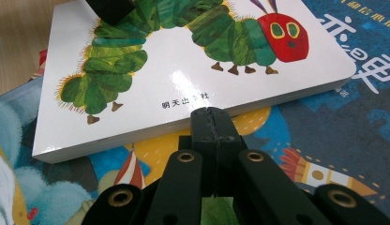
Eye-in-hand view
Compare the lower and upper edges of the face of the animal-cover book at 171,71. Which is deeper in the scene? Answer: Upper.
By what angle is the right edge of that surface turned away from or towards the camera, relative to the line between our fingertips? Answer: 5° towards.
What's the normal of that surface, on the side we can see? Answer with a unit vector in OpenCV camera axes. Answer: x=-0.06, y=-0.46, z=-0.89
